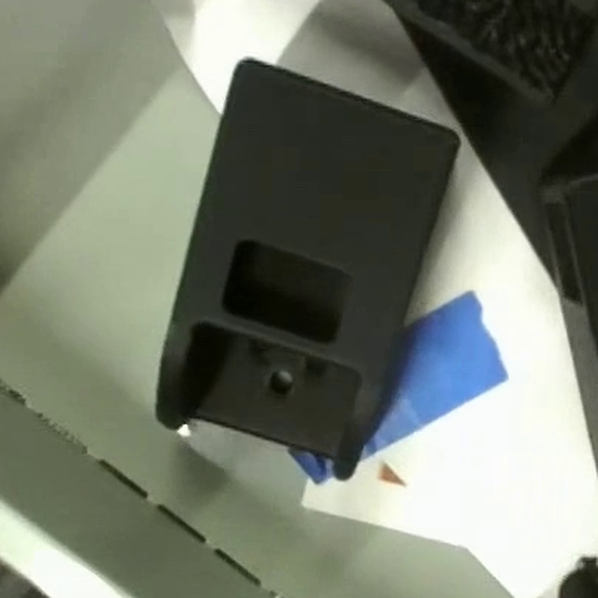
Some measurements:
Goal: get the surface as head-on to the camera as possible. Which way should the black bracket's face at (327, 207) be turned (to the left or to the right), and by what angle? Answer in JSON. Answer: {"turn": "right", "degrees": 3}
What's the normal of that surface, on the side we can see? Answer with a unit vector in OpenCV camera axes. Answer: x=-0.08, y=0.12, z=-0.99
